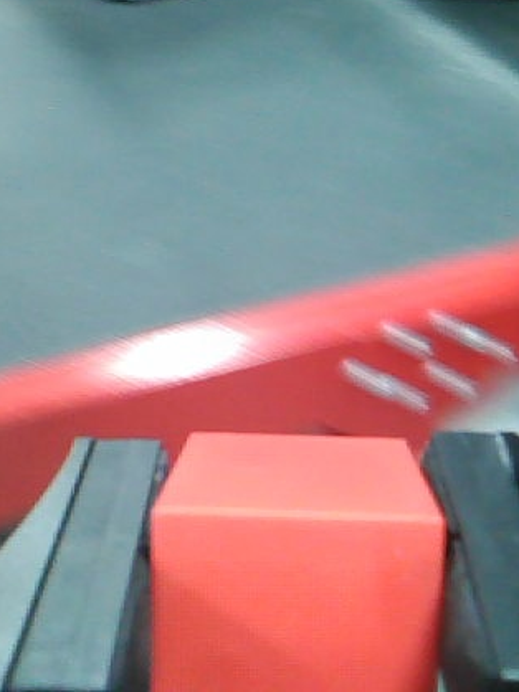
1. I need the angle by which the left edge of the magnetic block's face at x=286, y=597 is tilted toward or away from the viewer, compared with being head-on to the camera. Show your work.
Normal (right, down, forward): (-0.06, 0.23, -0.97)
Result: Away from the viewer by 2°.
